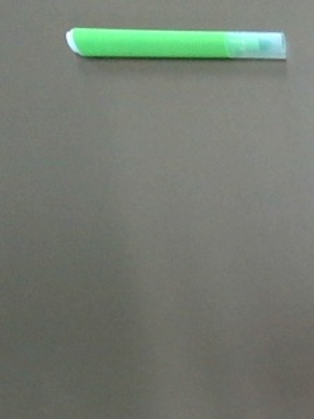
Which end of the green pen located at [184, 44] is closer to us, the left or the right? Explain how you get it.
Ends: right [286, 46]; left [66, 40]
Axis, left to right (right, down, forward): [0.92, -0.06, -0.39]
Result: right
